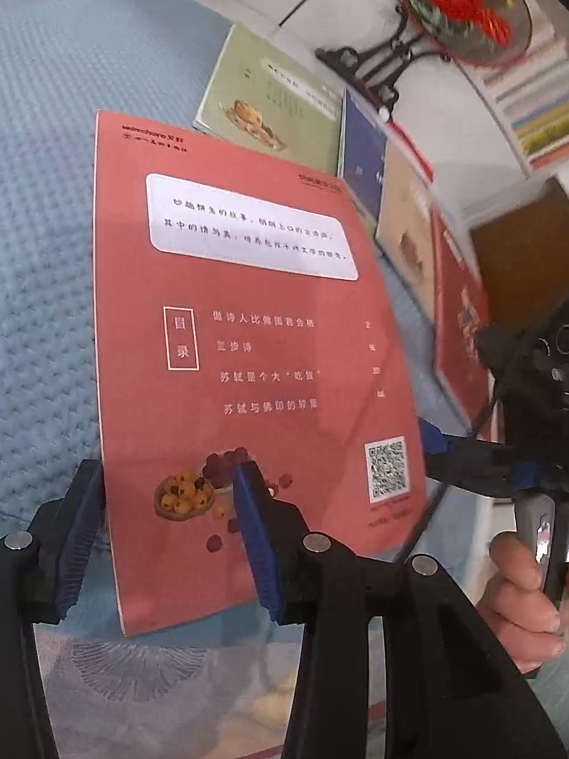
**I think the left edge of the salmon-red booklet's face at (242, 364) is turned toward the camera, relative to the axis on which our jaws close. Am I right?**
yep

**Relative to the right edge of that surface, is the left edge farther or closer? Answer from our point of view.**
closer

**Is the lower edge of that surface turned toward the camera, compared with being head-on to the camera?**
yep

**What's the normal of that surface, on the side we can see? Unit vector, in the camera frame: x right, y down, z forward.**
[0.62, -0.19, -0.76]

